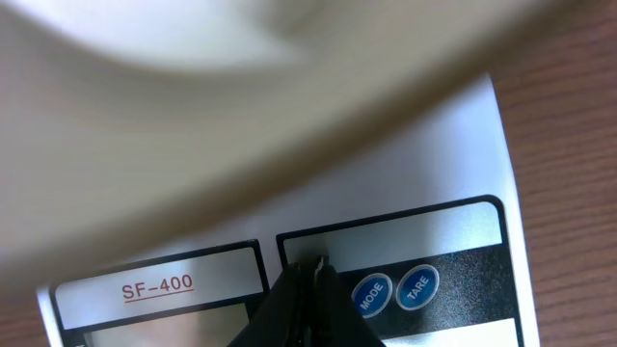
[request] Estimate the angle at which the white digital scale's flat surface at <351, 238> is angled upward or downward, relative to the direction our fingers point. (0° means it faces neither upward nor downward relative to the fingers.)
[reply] 22 degrees up
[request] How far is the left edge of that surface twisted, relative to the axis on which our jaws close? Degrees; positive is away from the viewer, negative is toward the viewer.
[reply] 1
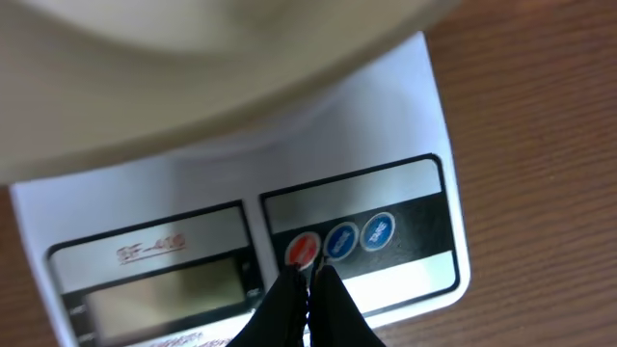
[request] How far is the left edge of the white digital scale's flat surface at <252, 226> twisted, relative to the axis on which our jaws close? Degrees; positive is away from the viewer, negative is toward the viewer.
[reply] -7
